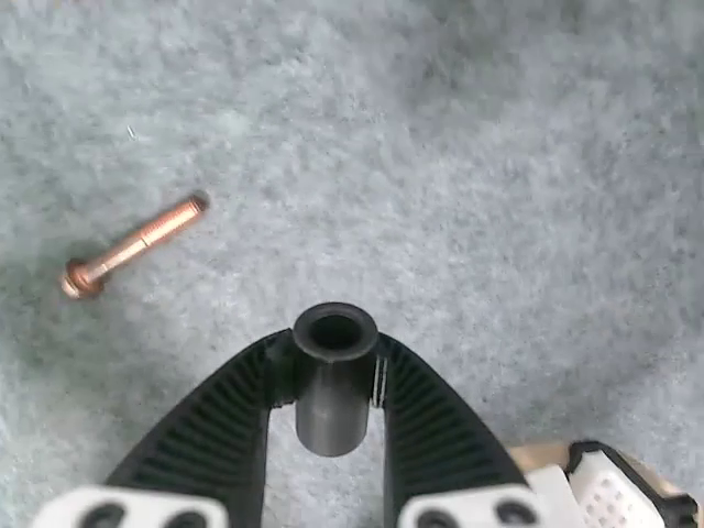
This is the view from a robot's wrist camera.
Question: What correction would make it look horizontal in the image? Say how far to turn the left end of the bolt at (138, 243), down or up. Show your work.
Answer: Ends: left (64, 291); right (205, 199)
Result: turn it up by 33 degrees

